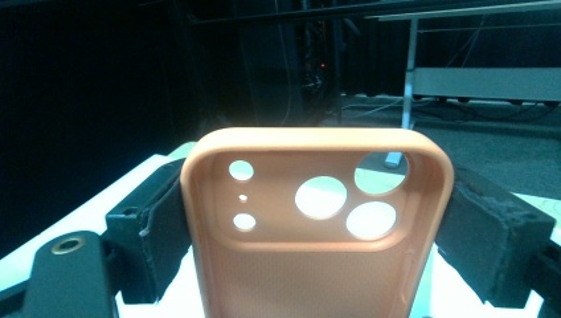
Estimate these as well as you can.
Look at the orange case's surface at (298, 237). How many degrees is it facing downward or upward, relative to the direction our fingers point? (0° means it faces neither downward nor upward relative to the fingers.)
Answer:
Down by 2 degrees
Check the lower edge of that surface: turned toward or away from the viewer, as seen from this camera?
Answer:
Away
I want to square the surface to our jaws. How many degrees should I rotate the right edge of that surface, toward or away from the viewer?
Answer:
Turn it away from the viewer by 1 degree
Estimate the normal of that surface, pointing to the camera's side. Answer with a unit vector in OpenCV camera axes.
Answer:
(-0.01, 0.35, -0.94)
